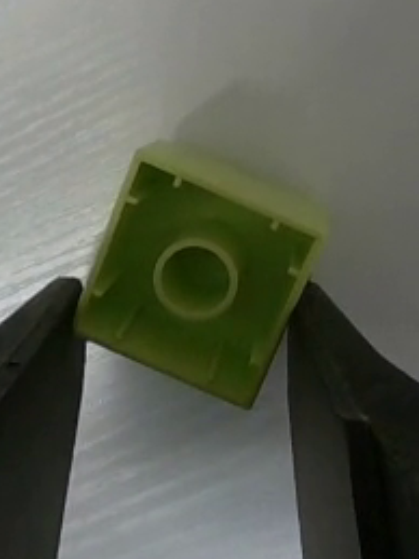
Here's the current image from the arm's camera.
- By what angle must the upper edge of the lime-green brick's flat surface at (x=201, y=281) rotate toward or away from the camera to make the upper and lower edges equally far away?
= Turn it away from the camera by 12 deg
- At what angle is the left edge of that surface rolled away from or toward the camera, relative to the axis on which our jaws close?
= Away from the camera by 5 deg
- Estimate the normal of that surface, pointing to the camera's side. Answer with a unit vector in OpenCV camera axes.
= (-0.10, 0.20, -0.97)
